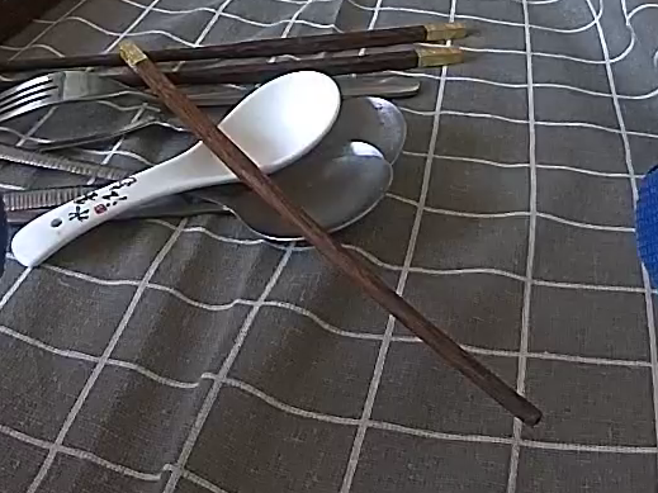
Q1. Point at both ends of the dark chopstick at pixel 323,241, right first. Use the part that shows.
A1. 538,422 and 120,44

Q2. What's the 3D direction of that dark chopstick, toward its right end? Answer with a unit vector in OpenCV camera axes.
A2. [0.59, 0.55, -0.59]

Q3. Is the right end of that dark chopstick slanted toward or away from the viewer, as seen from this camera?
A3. Toward

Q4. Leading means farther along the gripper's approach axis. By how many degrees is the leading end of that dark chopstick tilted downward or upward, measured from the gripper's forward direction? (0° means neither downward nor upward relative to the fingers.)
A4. Up by 5°

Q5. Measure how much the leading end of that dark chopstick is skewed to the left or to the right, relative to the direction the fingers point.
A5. Left by 36°

